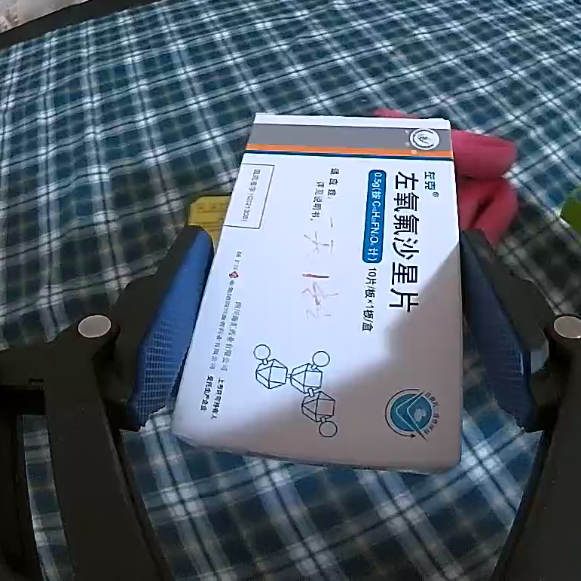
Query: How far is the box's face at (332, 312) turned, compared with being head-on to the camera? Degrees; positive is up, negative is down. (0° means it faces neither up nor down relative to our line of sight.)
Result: 21
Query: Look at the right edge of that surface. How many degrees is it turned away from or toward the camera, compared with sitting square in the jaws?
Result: Toward by 4 deg
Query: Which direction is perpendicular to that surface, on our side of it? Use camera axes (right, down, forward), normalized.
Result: [-0.13, -0.41, -0.90]
